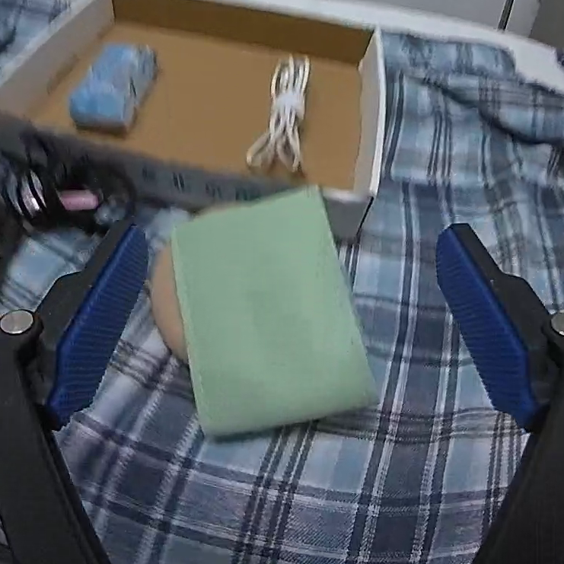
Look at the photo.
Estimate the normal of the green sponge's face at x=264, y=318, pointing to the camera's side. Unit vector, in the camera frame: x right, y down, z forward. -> [-0.22, -0.17, -0.96]
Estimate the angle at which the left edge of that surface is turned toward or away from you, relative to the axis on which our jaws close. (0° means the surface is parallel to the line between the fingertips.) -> Away by 12°
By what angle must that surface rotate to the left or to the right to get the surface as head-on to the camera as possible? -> Turn it right by 15°
